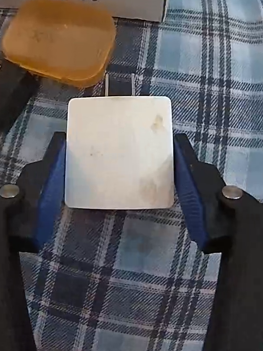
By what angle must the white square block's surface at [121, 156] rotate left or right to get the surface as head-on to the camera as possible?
Turn it right by 4 degrees.

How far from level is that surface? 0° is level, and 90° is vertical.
1 degree.

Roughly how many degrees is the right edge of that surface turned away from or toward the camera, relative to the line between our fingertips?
Toward the camera by 5 degrees.

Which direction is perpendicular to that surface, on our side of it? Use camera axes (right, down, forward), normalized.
x=-0.04, y=-0.07, z=-1.00

